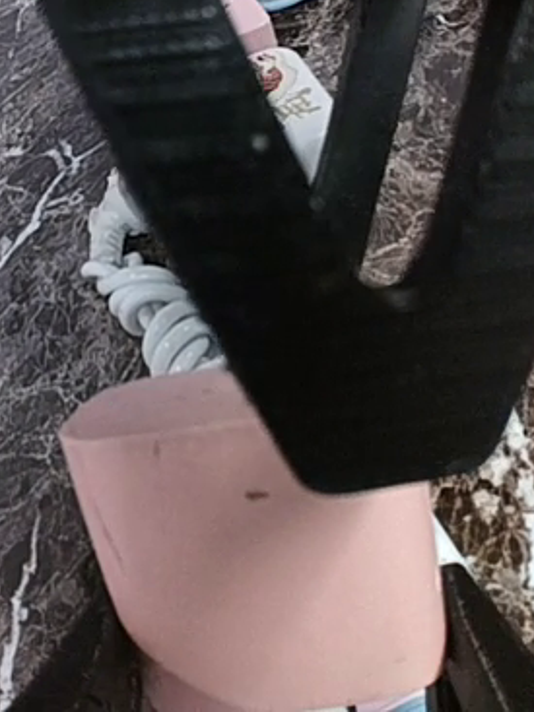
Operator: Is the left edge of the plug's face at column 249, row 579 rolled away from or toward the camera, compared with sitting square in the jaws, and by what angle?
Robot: away from the camera by 1 deg
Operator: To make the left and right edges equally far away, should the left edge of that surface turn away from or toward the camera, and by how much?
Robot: turn it toward the camera by 5 deg
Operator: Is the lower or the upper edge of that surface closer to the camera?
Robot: the upper edge
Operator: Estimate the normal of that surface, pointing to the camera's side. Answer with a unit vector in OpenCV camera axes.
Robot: [-0.05, 0.24, -0.97]
